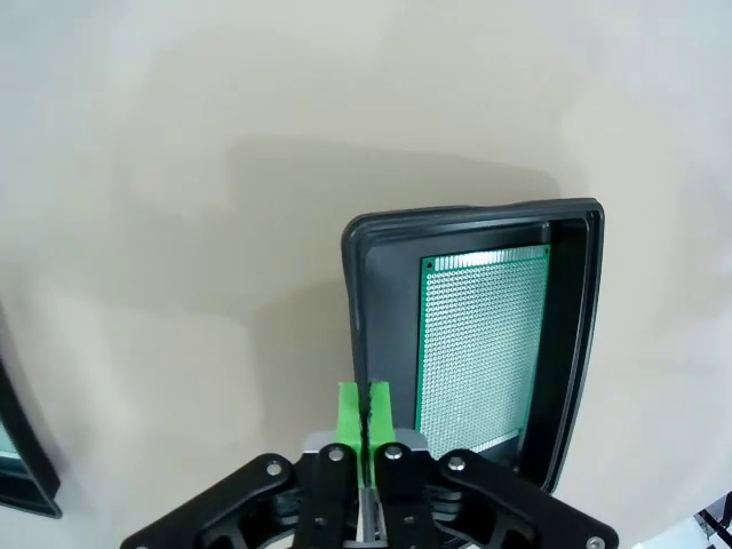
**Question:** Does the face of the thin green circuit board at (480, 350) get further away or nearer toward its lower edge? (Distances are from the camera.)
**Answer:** Further away.

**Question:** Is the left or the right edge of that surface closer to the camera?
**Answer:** The left edge.

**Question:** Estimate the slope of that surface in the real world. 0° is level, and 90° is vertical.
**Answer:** 13 degrees.

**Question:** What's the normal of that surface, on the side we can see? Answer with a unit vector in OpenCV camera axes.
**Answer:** x=0.32, y=0.26, z=-0.91

